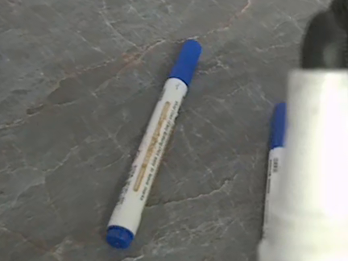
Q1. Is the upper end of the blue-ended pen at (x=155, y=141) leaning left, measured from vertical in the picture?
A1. no

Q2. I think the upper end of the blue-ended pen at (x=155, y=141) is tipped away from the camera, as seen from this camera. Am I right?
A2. yes

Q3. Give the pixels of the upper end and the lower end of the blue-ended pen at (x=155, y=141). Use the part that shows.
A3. (x=194, y=39) and (x=115, y=247)

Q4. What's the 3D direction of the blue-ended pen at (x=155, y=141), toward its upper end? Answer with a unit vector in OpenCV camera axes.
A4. (0.29, -0.76, 0.58)

